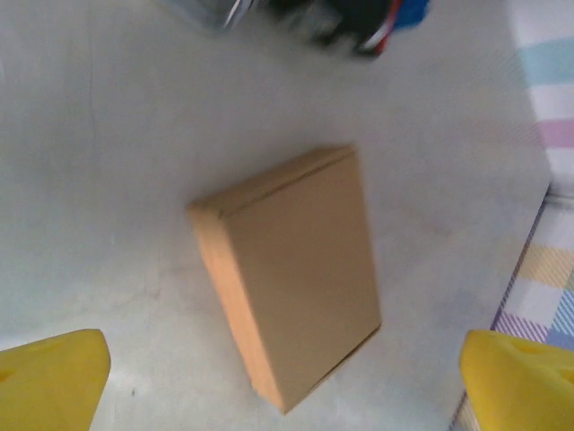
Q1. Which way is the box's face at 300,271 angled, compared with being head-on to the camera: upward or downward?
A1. Down

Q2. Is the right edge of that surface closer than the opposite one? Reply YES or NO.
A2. NO

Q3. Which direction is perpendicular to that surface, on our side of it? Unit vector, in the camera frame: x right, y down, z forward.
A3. x=0.62, y=0.17, z=-0.77

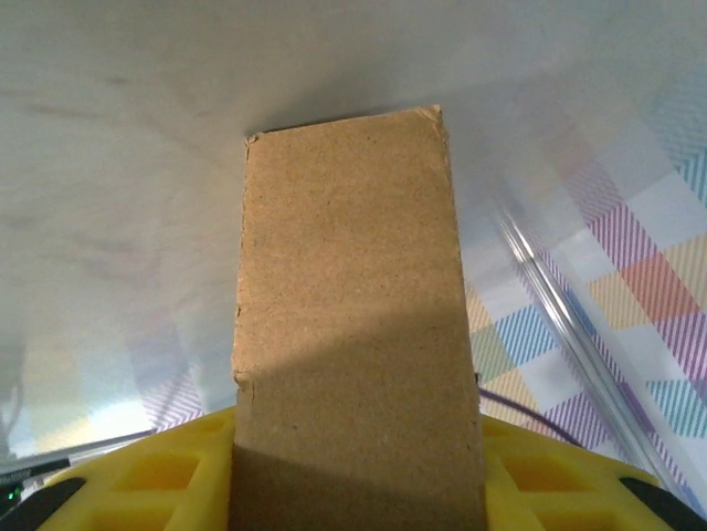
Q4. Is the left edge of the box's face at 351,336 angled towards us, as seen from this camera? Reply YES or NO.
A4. NO

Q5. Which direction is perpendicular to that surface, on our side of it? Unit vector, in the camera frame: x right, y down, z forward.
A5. x=-0.14, y=-0.32, z=-0.94

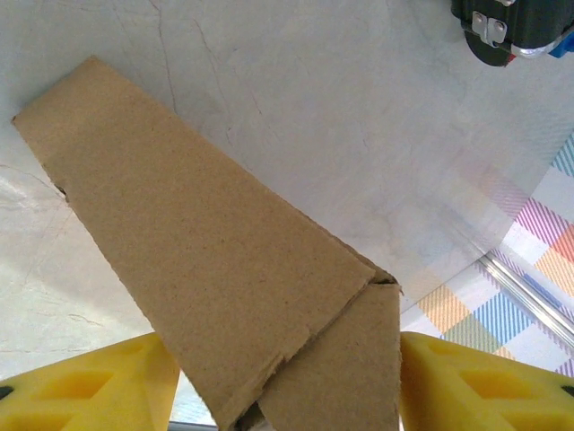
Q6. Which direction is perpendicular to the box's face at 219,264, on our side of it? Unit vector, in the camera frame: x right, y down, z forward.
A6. x=-0.19, y=-0.49, z=-0.85

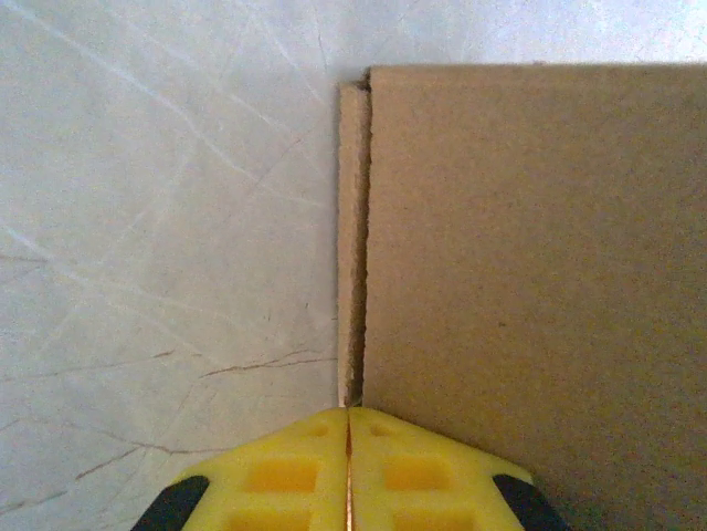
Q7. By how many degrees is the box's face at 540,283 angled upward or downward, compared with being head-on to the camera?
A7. 19 deg down

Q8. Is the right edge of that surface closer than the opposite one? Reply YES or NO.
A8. YES

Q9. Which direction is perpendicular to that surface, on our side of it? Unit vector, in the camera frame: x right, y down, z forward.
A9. x=-0.60, y=0.27, z=-0.75

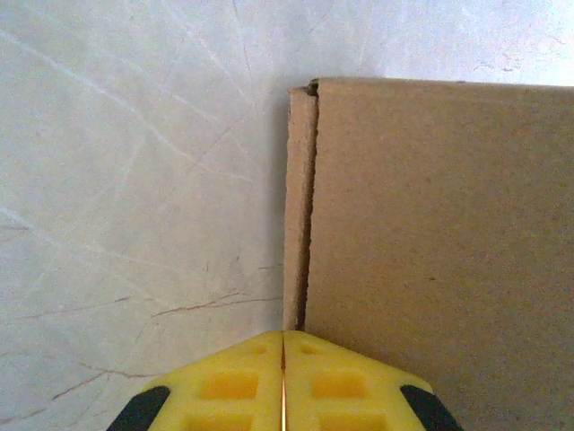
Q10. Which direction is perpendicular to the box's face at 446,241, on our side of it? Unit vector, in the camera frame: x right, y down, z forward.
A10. x=-0.47, y=0.31, z=-0.83

